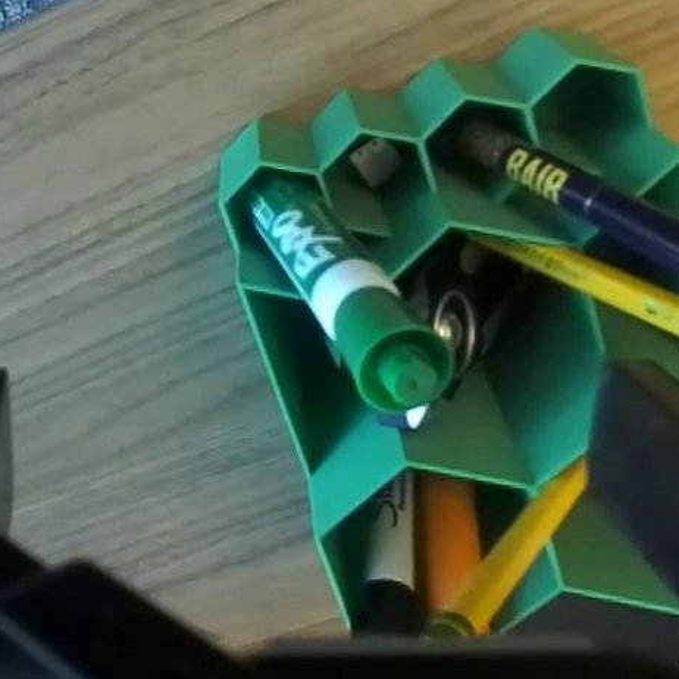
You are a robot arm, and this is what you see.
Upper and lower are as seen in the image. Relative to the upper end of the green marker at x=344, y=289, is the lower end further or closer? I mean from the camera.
closer
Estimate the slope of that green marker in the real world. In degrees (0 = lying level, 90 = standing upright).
75 degrees
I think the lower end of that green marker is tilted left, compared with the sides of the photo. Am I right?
no
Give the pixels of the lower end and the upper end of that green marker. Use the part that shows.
x=425, y=405 and x=265, y=176
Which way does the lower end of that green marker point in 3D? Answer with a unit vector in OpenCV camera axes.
(0.30, 0.49, -0.82)
